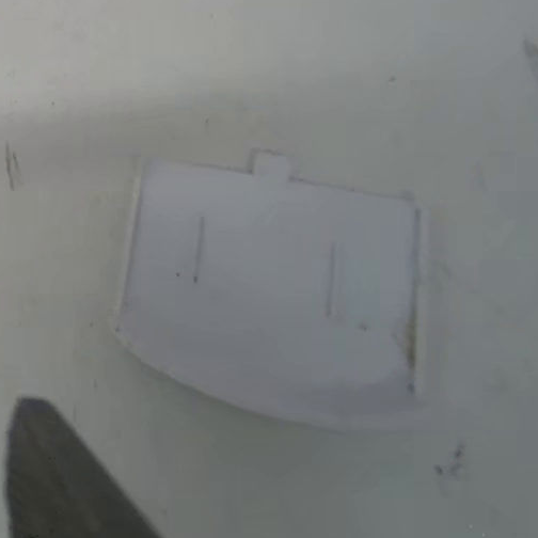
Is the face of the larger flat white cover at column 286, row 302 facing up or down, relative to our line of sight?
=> up
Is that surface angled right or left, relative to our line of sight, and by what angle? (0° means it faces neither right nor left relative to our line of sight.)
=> right by 3 degrees
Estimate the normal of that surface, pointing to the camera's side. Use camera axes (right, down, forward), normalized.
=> (0.04, -0.29, -0.96)
